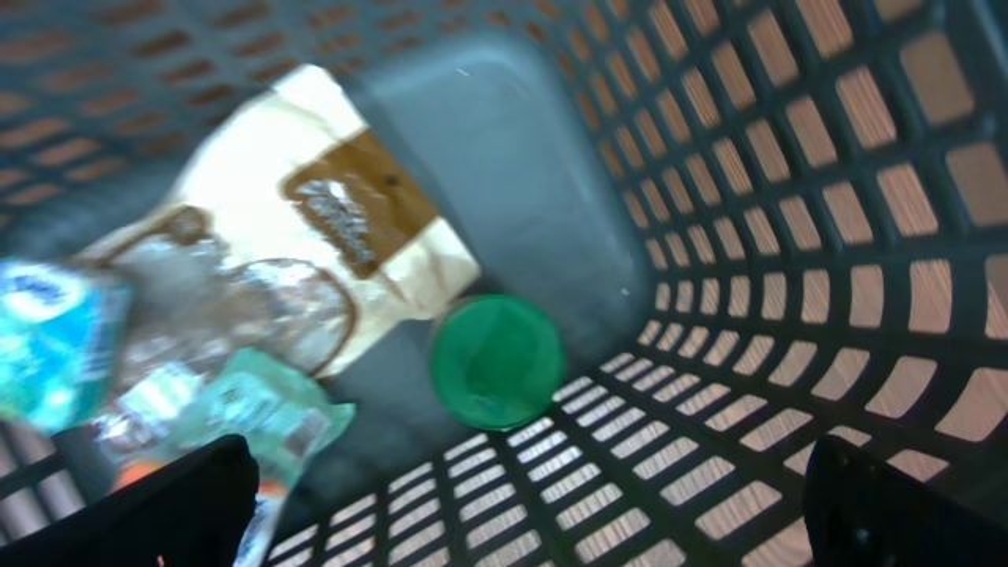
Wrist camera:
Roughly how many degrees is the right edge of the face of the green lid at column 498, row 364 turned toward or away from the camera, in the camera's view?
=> Away from the camera by 5 degrees.
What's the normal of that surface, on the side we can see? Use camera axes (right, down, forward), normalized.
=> [0.10, -0.02, -0.99]
